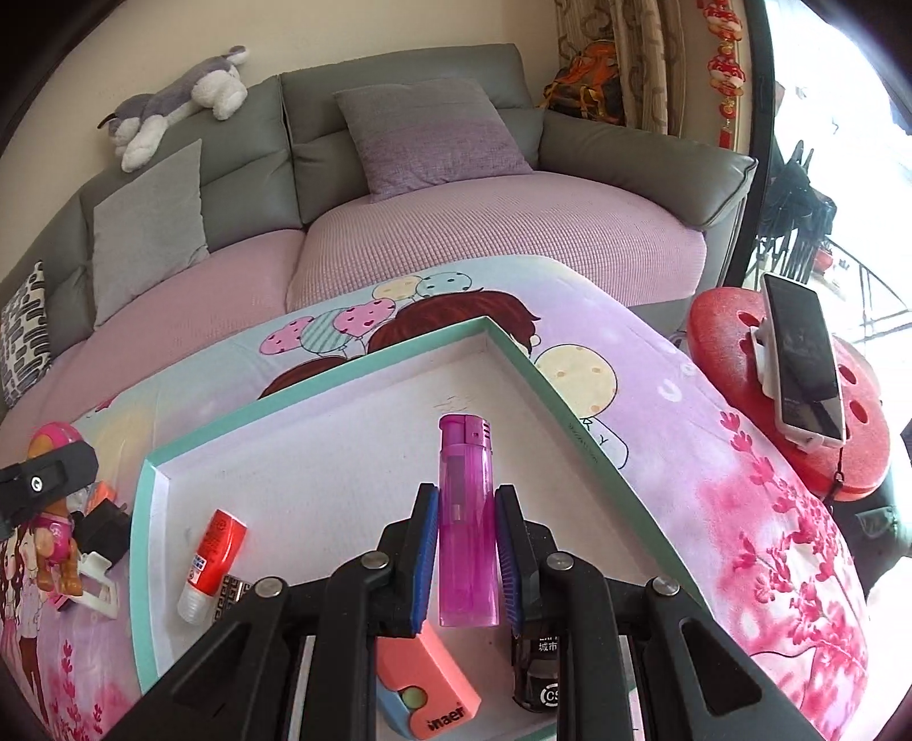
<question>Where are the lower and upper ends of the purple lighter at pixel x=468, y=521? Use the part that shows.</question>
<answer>x=473, y=627 and x=463, y=413</answer>
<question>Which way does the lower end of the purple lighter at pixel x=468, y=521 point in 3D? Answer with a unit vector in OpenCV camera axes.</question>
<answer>(0.02, 0.76, -0.65)</answer>
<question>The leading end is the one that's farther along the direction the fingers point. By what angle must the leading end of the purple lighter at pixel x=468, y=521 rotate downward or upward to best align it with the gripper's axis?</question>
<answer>turn it 40 degrees downward</answer>
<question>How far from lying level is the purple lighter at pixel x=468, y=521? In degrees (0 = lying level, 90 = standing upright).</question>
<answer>8 degrees</answer>
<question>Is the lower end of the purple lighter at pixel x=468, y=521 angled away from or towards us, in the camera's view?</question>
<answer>towards us</answer>
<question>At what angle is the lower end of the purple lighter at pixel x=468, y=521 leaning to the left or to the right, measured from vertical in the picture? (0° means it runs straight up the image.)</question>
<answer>3 degrees to the right</answer>
